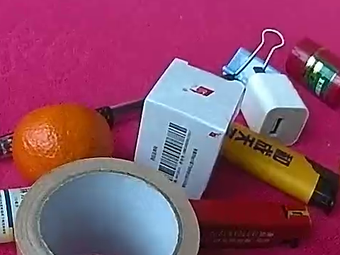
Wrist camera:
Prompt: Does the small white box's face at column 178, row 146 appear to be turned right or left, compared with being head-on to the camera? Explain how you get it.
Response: Normal (right, down, forward): [-0.36, 0.56, -0.75]
Result: Left.

